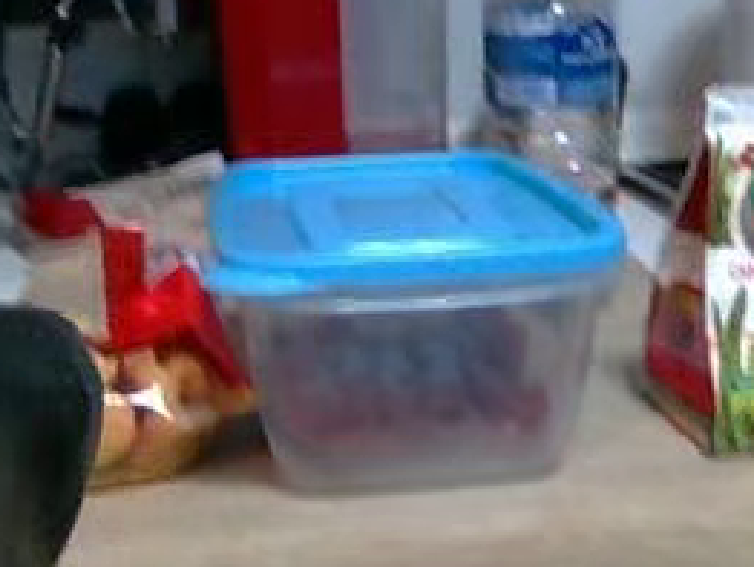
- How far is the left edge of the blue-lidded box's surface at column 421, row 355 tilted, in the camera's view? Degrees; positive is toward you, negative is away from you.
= 9
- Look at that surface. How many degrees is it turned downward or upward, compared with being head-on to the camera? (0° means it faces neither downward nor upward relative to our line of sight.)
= down by 33°
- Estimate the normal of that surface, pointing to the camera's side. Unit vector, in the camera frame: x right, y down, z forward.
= x=0.10, y=0.49, z=-0.86
